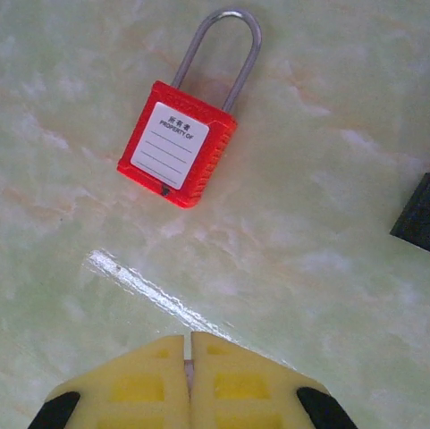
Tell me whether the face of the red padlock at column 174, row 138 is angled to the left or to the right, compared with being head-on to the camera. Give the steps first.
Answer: Normal (right, down, forward): [-0.22, 0.10, -0.97]
Result: left
